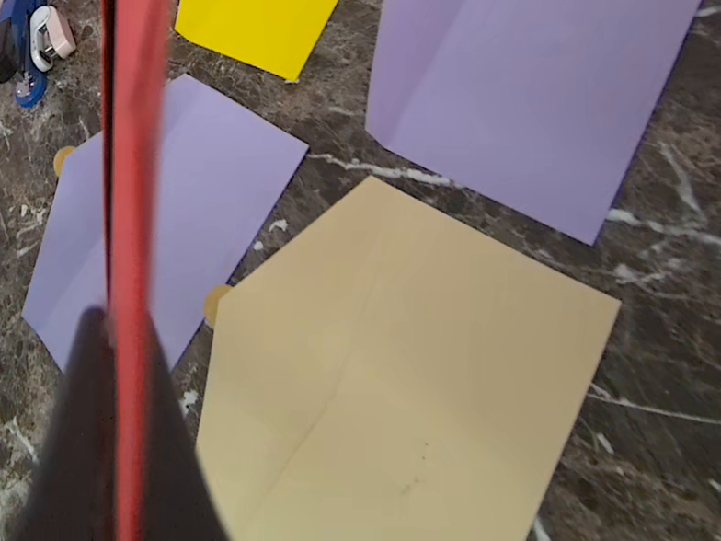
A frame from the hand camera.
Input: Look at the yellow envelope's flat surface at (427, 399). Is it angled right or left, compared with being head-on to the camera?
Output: Left.
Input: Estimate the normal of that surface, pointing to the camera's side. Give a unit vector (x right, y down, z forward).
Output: x=-0.29, y=-0.25, z=-0.92
